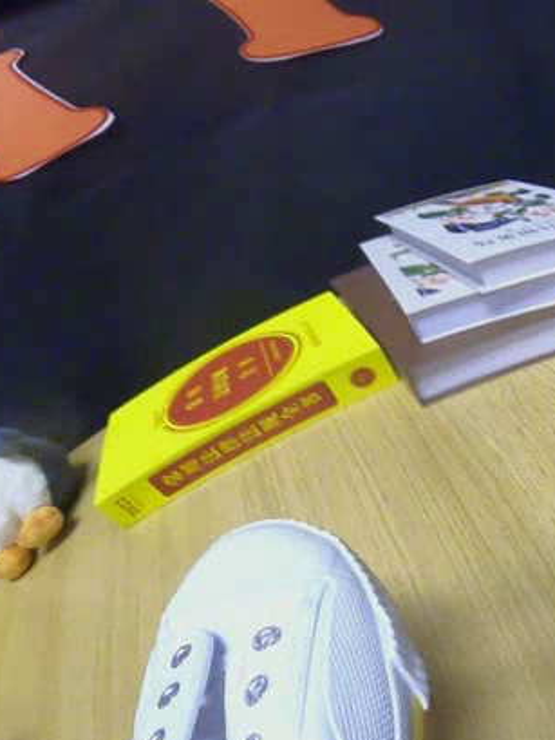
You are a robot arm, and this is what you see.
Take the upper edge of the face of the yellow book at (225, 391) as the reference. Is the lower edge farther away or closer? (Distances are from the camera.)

closer

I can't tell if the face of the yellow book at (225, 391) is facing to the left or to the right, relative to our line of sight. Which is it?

left

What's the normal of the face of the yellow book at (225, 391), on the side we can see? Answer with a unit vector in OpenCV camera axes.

x=-0.51, y=-0.75, z=-0.42

